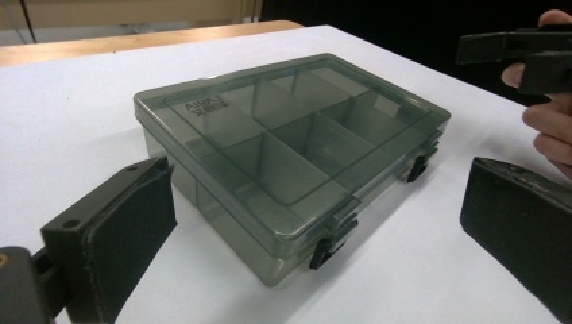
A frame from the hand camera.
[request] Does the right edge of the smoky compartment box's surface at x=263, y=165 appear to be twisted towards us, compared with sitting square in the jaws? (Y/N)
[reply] N
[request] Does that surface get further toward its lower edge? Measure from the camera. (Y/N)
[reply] N
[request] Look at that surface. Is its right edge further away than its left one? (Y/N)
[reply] Y
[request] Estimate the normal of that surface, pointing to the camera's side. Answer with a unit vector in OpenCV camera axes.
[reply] x=0.17, y=-0.78, z=-0.61
